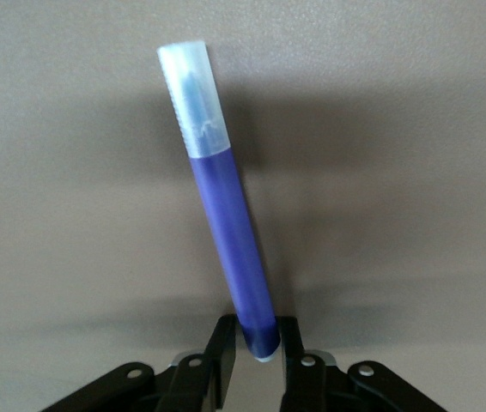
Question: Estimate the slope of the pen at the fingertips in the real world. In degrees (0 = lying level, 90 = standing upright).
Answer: 2°

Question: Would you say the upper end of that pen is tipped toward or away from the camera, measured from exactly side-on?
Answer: toward the camera

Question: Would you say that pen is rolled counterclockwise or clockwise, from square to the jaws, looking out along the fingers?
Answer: counterclockwise

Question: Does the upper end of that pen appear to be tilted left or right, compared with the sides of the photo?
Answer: left

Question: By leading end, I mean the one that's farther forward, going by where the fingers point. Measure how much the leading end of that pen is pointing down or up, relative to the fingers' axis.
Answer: down by 74°

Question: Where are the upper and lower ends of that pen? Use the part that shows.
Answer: [181, 42] and [269, 360]

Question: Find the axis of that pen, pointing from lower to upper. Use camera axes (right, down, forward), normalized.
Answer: x=-0.24, y=-0.92, z=-0.32

